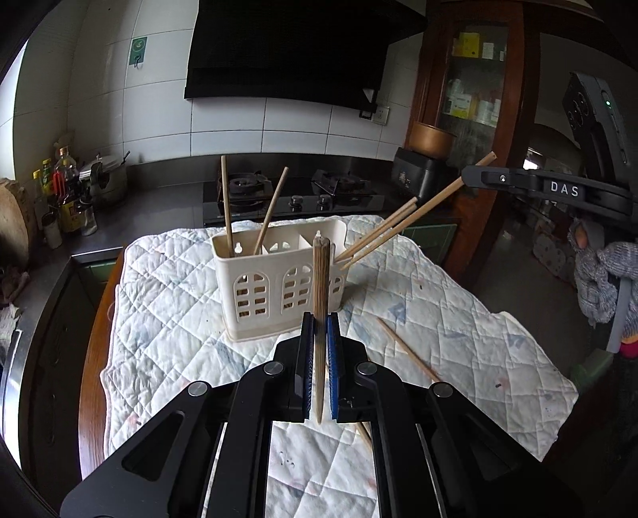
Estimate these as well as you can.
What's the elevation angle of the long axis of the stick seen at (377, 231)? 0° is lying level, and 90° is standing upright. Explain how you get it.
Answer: Ends: left (335, 262); right (418, 200)
Axis, right to left (right, down, forward): [-0.74, 0.57, 0.37]
Up: [0.12, -0.84, -0.53]
Result: 50°
